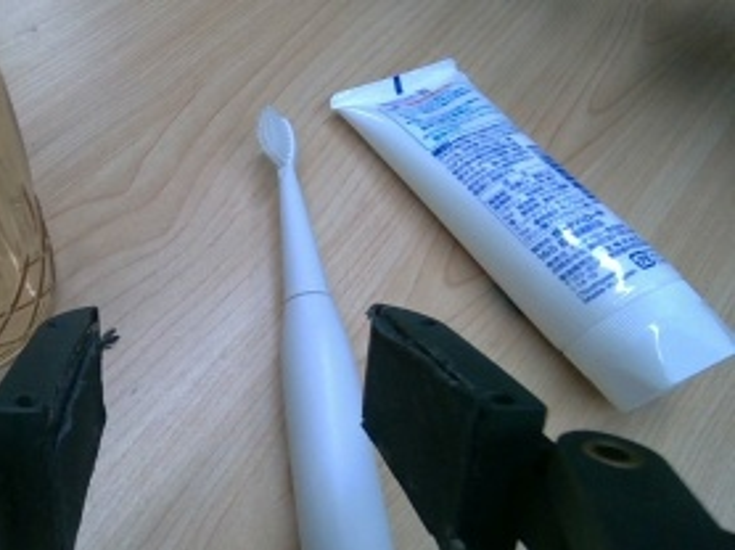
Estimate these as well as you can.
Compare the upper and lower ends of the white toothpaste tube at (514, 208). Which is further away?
The upper end

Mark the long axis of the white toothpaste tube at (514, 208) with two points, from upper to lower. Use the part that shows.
(368, 59) and (683, 382)

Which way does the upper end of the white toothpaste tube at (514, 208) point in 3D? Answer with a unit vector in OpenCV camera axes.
(-0.50, -0.74, 0.45)

